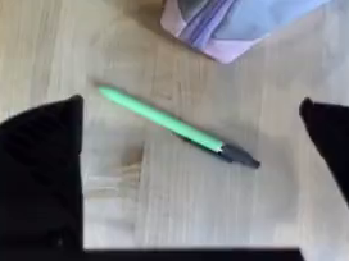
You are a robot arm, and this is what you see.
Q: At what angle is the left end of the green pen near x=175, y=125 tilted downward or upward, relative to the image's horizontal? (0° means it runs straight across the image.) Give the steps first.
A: Ends: left x=98, y=87; right x=259, y=166
Result: Up by 26°.
